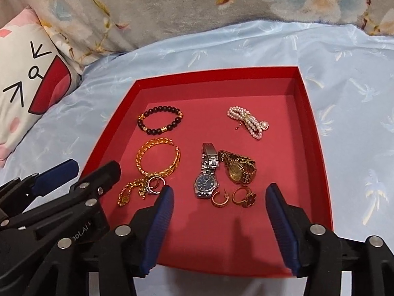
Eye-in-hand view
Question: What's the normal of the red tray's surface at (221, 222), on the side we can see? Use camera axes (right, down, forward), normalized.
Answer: (-0.25, -0.60, -0.76)

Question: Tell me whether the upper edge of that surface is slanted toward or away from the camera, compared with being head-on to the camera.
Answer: Away from the camera

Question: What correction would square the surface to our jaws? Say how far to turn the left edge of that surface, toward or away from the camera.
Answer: Turn it toward the camera by 10°

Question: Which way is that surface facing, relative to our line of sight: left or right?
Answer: Left

